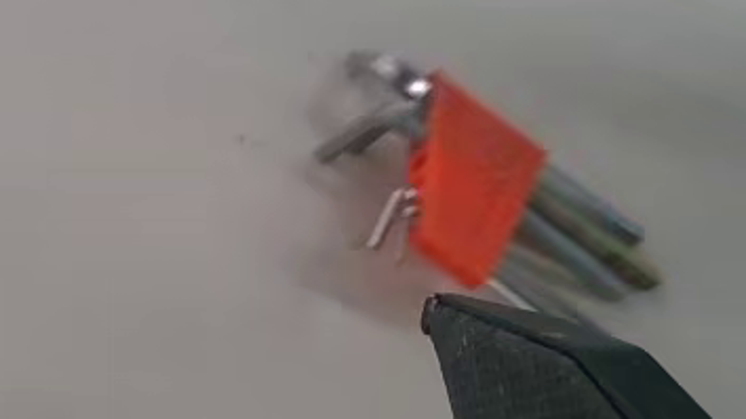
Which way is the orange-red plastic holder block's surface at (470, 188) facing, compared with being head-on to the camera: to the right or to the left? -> to the right
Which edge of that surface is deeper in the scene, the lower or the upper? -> the upper edge
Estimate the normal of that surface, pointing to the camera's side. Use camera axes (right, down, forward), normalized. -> x=0.49, y=-0.60, z=-0.63
